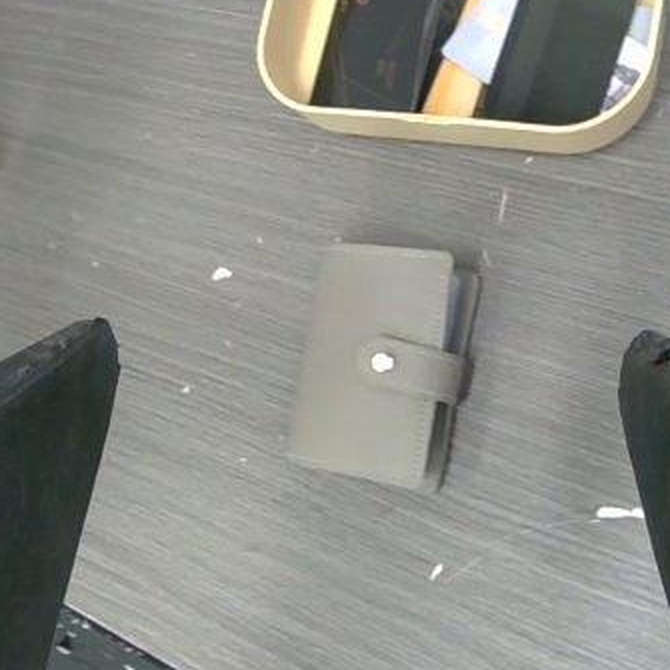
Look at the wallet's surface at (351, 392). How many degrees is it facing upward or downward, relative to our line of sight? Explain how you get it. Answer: Normal (right, down, forward): x=-0.41, y=-0.11, z=-0.90
Result: 3° up
